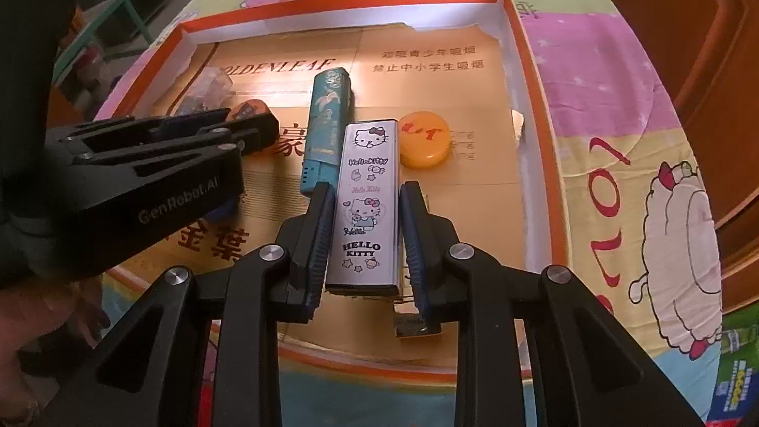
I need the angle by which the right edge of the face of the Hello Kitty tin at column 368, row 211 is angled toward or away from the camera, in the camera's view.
toward the camera by 11 degrees
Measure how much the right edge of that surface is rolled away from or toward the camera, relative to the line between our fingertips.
toward the camera by 10 degrees
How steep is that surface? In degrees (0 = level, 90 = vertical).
4 degrees
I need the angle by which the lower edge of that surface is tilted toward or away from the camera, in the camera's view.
toward the camera by 26 degrees
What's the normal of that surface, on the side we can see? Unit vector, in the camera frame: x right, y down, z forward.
x=-0.14, y=-0.43, z=-0.89
